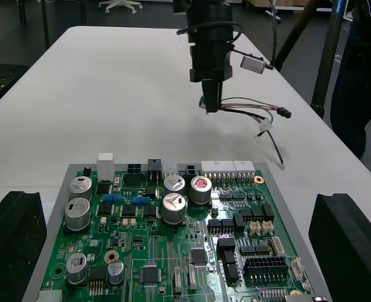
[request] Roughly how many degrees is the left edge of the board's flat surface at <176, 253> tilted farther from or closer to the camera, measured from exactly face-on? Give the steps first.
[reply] Normal (right, down, forward): [0.07, -0.77, -0.64]
Result: 4 deg closer to the camera
